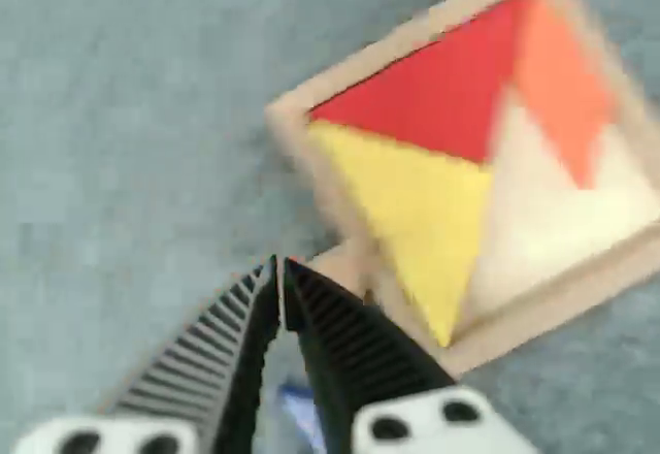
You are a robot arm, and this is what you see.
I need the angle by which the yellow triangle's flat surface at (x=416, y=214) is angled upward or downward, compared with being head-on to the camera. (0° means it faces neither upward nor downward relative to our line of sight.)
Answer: 2 degrees upward.
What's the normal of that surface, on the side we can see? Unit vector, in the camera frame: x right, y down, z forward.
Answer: [-0.01, -0.01, -1.00]
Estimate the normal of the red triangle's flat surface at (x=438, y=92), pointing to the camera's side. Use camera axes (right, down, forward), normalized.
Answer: [-0.02, -0.01, -1.00]
